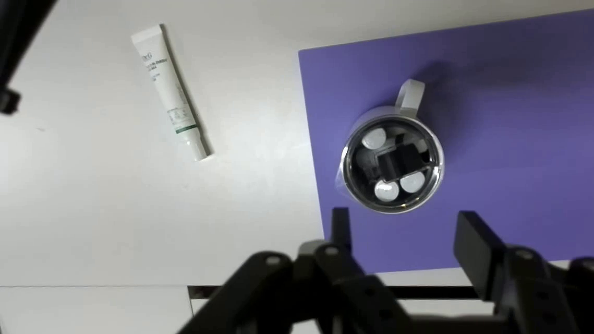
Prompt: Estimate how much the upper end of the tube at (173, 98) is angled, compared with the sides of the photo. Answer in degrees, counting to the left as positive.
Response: 24

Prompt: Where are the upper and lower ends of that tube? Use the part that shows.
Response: (143, 29) and (200, 159)

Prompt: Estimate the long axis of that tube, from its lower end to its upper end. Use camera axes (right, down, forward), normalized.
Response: [-0.35, -0.93, -0.12]

